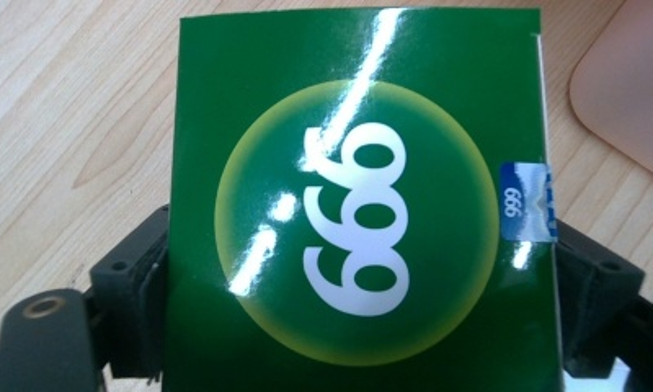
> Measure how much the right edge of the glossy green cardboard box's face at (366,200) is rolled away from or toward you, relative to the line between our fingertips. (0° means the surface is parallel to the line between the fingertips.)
4 degrees toward me
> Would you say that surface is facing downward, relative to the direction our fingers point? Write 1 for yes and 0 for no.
0
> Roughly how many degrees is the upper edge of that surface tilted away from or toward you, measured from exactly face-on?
4 degrees away from me
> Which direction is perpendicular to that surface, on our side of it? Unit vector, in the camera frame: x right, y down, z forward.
[-0.02, -0.08, -1.00]
